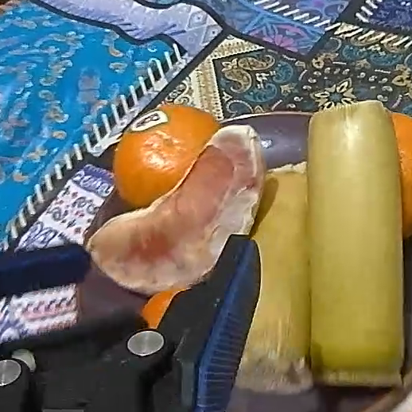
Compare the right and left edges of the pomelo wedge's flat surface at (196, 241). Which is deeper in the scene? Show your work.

Normal (right, down, forward): (-0.36, 0.22, -0.91)
Result: the left edge

